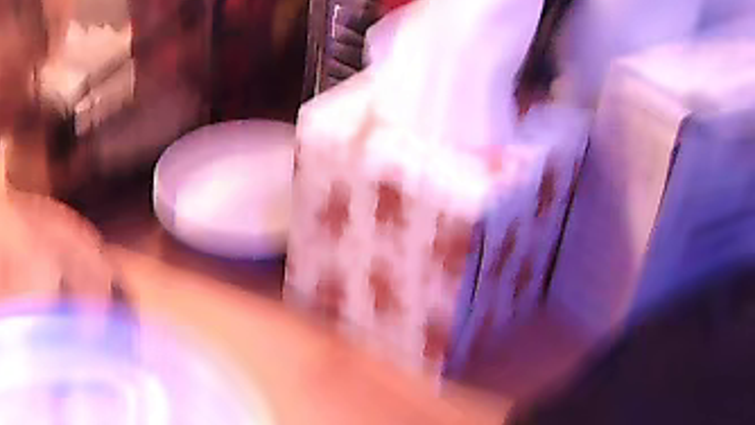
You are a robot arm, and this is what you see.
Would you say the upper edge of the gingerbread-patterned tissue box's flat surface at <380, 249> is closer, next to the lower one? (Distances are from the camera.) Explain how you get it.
Normal (right, down, forward): (-0.60, 0.43, -0.67)
Result: Yep

